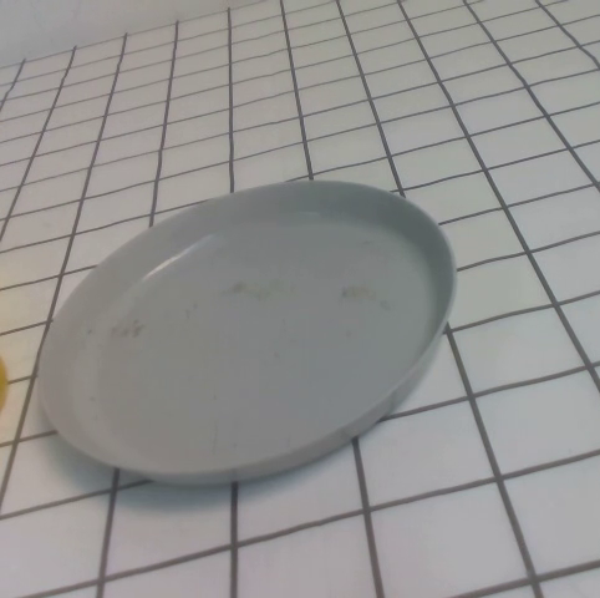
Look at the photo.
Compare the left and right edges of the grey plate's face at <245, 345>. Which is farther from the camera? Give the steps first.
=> Normal (right, down, forward): (-0.26, -0.73, -0.63)
Result: left
